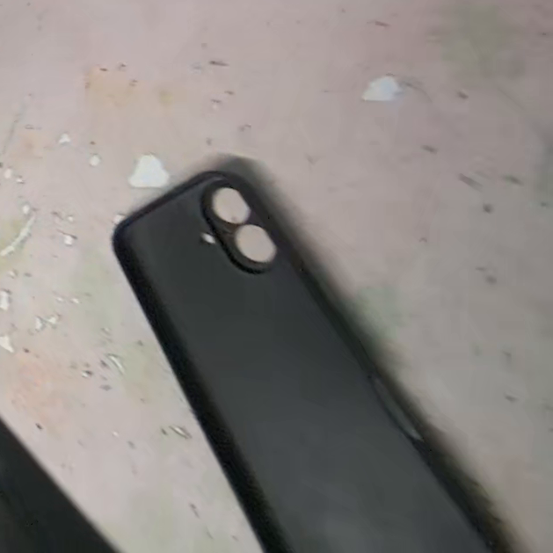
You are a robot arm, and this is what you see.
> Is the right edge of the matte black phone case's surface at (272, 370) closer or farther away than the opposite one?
closer
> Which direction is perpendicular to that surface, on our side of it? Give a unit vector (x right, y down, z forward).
x=-0.44, y=0.02, z=-0.90
